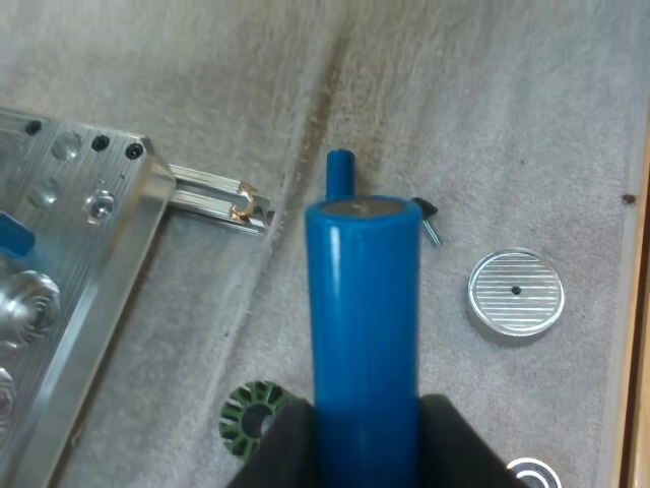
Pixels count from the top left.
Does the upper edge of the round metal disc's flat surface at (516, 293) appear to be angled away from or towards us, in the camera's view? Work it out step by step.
Normal (right, down, forward): [-0.15, -0.35, -0.92]
Result: Away
